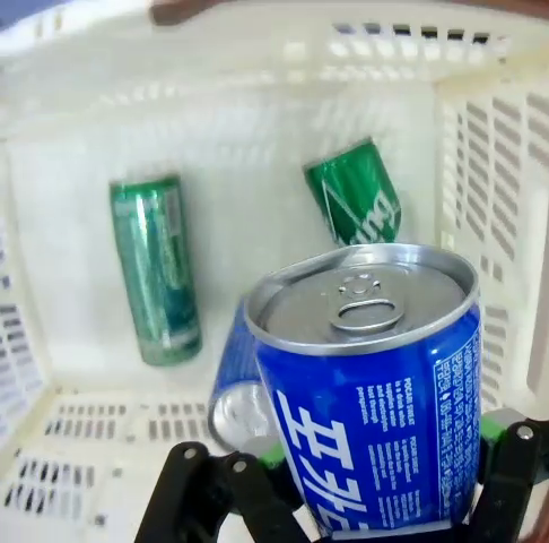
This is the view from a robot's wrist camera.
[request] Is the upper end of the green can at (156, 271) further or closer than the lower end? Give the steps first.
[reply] Ends: upper (142, 178); lower (177, 363)
Axis, lower to upper (right, down, forward): (-0.10, -0.95, -0.30)
Result: Closer
